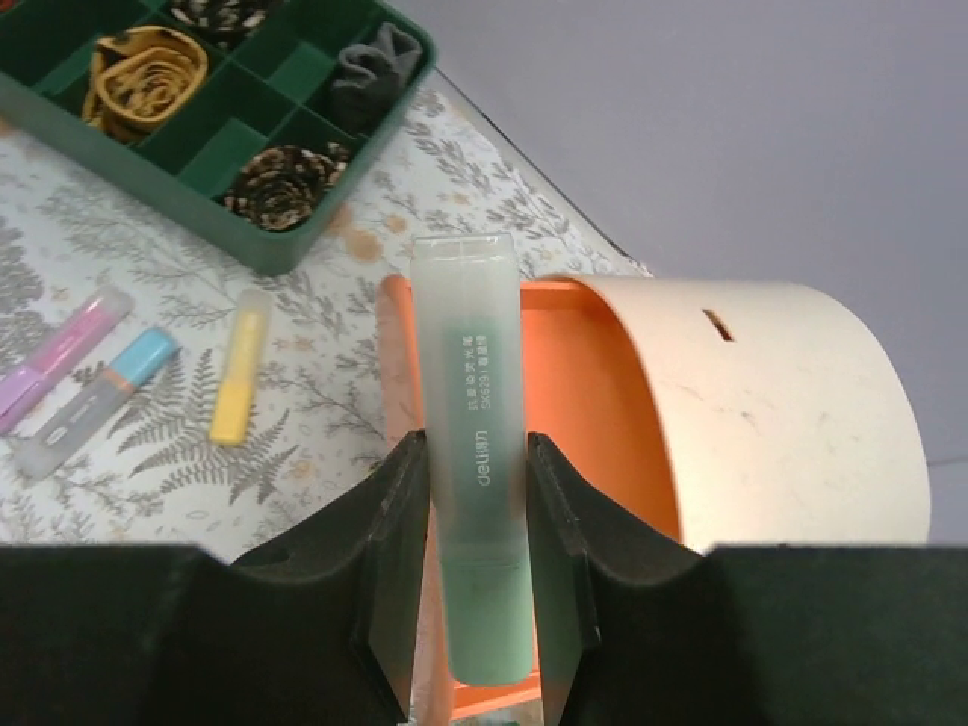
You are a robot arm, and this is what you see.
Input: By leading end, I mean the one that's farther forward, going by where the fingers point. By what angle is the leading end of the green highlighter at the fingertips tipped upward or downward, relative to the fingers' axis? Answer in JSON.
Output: {"direction": "up", "degrees": 50}
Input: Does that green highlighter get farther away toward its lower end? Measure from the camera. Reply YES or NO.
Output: YES
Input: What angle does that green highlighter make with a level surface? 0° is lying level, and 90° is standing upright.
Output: 24 degrees
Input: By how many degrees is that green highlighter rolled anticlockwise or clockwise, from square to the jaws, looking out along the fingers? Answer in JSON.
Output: {"direction": "anticlockwise", "degrees": 5}
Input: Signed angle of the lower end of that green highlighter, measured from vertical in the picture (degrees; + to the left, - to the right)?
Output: -4
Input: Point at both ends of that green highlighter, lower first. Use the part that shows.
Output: (x=494, y=684) and (x=461, y=235)
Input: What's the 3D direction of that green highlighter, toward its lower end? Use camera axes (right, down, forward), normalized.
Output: [0.07, 0.98, 0.17]
